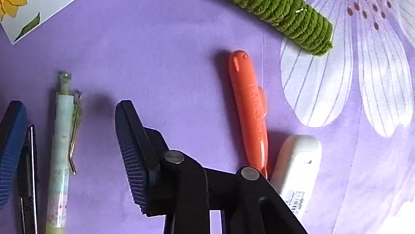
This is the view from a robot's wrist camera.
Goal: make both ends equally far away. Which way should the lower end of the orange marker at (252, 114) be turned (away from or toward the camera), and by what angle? turn it toward the camera by 6°
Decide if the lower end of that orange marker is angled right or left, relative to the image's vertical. right
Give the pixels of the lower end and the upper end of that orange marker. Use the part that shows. (259, 180) and (237, 50)
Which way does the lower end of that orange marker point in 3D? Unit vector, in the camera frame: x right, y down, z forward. (0.21, 0.98, 0.06)
